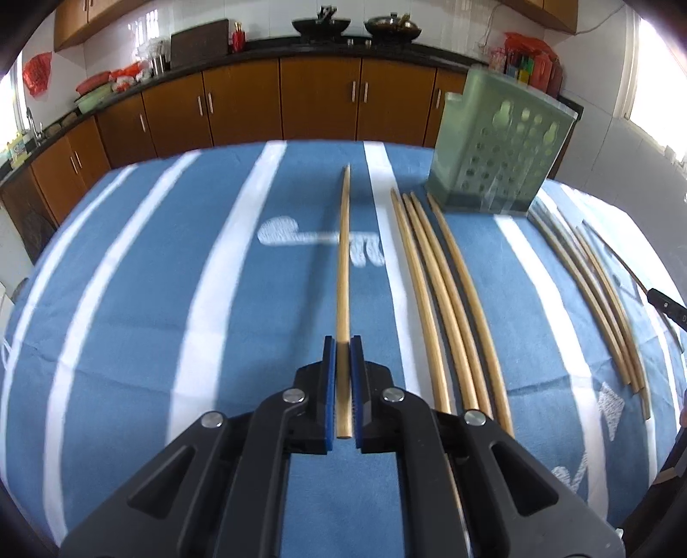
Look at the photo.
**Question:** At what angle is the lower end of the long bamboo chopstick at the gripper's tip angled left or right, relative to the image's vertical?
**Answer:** Left by 1 degree

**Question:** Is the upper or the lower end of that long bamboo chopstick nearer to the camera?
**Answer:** The lower end

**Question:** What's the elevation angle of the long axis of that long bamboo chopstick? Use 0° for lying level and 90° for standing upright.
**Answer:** 4 degrees

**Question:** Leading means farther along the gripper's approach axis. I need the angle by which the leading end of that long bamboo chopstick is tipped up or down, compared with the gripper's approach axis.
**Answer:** Up by 32 degrees

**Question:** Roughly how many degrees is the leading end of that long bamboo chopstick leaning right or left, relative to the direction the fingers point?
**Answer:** Right by 1 degree

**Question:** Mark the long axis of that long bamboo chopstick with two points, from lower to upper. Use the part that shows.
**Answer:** <342, 438> and <345, 165>

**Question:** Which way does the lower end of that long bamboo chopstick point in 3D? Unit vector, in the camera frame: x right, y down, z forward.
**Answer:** x=-0.01, y=0.73, z=-0.68

